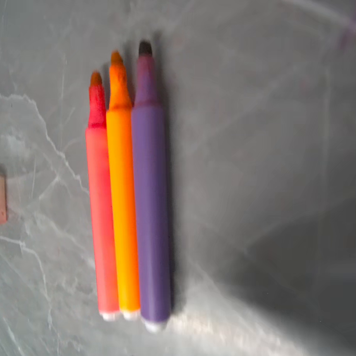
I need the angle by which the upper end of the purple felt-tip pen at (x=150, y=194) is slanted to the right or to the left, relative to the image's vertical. 3 degrees left
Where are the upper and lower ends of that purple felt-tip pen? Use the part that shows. (x=144, y=40) and (x=157, y=332)
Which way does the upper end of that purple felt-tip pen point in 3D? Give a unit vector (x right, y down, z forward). [-0.04, -1.00, 0.01]
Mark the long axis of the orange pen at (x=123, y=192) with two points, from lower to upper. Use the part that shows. (x=129, y=319) and (x=117, y=50)
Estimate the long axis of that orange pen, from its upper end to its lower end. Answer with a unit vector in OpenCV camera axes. [0.03, 1.00, -0.02]
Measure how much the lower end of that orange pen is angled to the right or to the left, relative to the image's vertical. 3 degrees right
